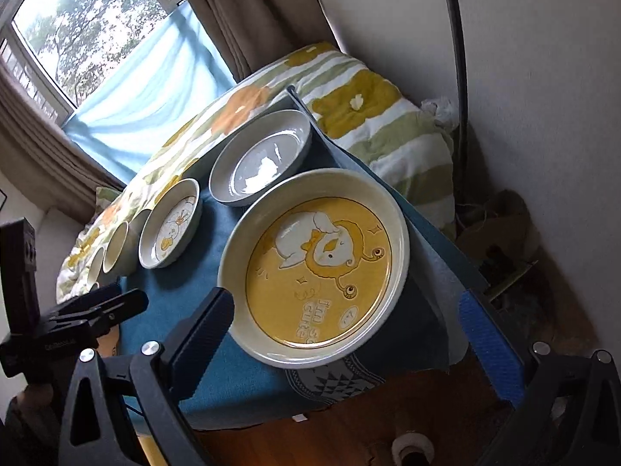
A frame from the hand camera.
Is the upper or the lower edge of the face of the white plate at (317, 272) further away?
Upper
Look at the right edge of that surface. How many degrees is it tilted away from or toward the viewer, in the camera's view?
27° toward
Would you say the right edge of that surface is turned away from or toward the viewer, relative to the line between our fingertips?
Toward
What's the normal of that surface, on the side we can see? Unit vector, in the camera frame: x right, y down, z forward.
[-0.44, -0.45, -0.78]
